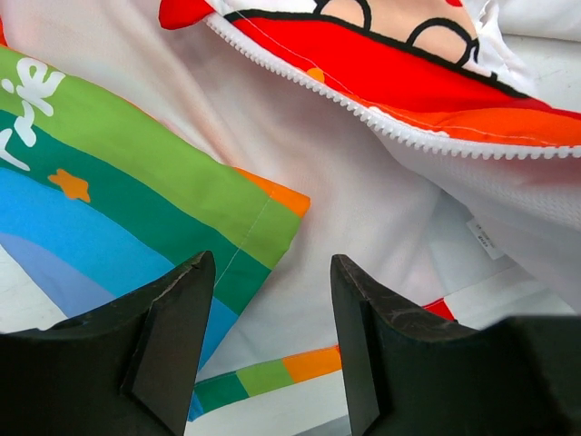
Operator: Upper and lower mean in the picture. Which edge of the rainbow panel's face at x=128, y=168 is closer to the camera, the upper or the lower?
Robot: the upper edge
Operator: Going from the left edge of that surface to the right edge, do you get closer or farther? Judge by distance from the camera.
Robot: closer
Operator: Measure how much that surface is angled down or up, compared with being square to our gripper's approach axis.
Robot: up by 28 degrees
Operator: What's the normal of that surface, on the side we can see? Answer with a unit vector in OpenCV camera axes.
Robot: (-0.14, 0.37, -0.92)
